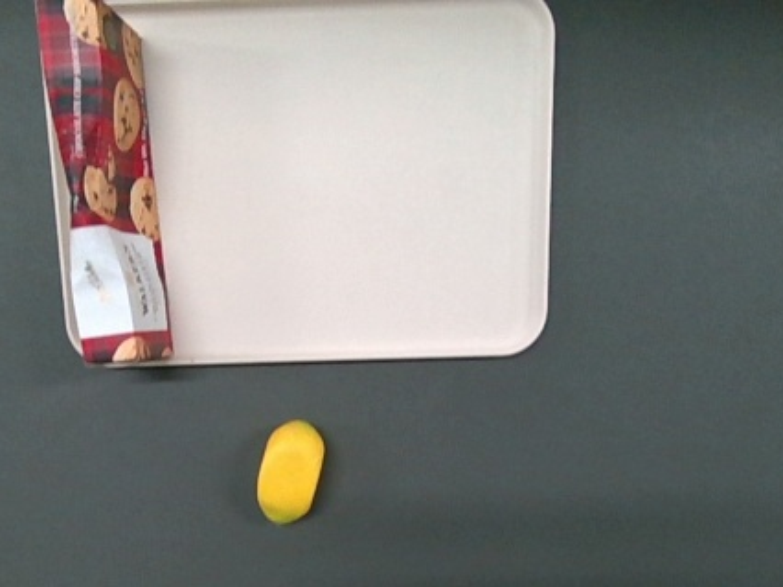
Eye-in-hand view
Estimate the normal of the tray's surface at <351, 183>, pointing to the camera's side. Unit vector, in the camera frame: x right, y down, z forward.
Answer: x=0.05, y=-0.03, z=-1.00
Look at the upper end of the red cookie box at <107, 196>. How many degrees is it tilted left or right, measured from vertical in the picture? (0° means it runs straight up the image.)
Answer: 7 degrees left
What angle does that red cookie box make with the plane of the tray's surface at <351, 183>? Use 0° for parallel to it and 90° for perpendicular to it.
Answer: 2 degrees
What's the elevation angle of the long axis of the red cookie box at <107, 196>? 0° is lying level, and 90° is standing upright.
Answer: 2 degrees
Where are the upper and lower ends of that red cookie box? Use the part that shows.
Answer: <84, 0> and <126, 363>
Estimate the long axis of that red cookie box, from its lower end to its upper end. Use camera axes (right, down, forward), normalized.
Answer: x=-0.05, y=-1.00, z=-0.01
